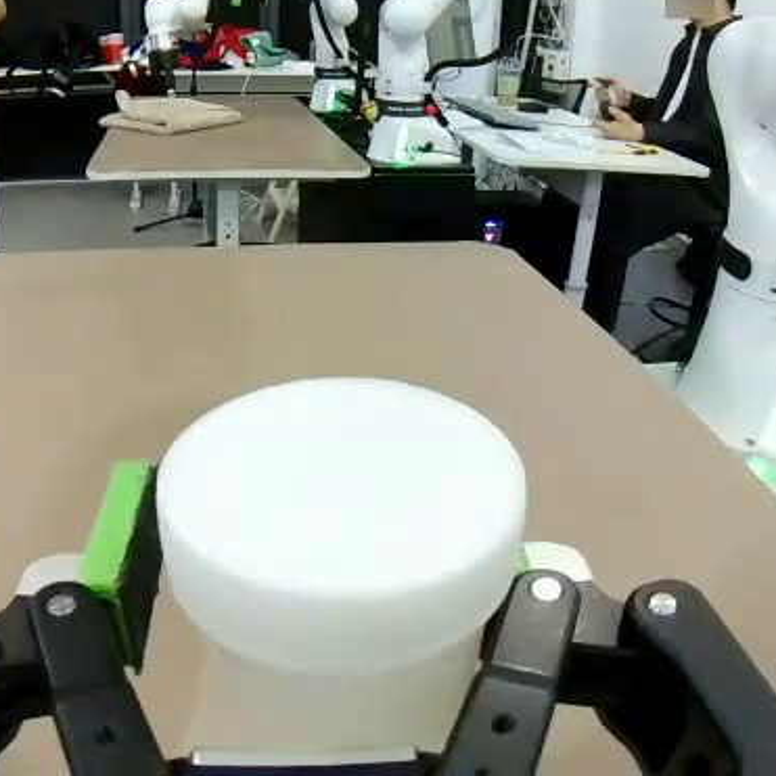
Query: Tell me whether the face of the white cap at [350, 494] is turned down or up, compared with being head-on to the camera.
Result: up
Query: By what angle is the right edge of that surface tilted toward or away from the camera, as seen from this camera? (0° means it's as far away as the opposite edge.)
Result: 0°
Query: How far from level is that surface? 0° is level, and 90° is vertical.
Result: 2°
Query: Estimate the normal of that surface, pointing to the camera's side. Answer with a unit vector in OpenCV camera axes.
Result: x=0.02, y=-0.86, z=-0.51
